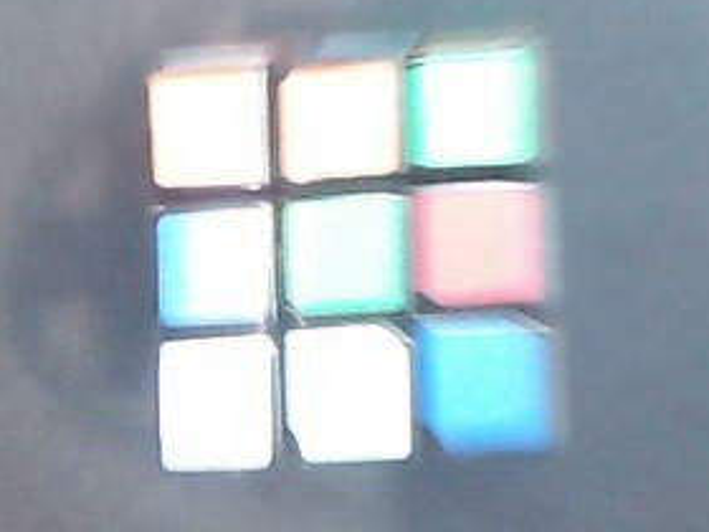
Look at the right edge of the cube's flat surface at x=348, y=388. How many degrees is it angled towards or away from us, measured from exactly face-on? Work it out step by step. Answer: Normal (right, down, forward): x=-0.11, y=0.26, z=-0.96
Result: Towards us by 7°.
